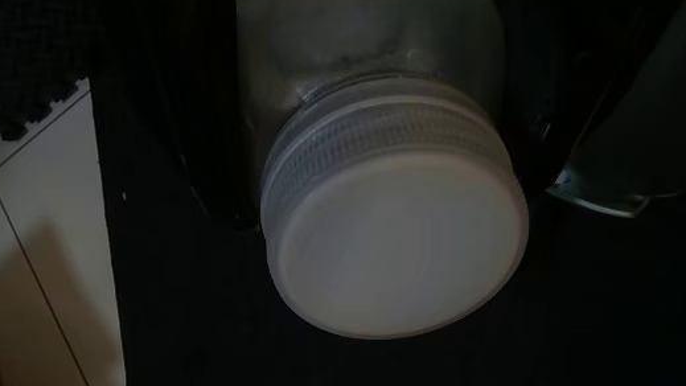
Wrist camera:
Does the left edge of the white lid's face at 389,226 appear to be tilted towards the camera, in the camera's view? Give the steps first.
Normal (right, down, forward): [0.11, 0.48, -0.87]
Result: yes

